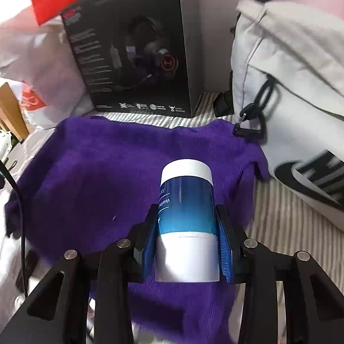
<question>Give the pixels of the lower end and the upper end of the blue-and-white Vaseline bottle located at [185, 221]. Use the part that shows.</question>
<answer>[186, 282] and [185, 159]</answer>
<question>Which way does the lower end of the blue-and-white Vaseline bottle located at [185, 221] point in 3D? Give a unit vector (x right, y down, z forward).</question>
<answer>x=-0.04, y=0.83, z=-0.55</answer>
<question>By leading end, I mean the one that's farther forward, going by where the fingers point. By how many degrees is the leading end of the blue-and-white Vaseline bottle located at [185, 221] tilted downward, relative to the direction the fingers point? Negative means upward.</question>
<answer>-39</answer>
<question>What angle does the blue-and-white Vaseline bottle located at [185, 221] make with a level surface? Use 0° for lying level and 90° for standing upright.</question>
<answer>2°</answer>
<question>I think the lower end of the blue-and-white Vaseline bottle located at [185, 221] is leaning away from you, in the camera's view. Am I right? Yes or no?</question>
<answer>No</answer>
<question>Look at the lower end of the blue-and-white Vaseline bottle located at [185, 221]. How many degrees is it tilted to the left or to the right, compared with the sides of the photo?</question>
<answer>0°</answer>
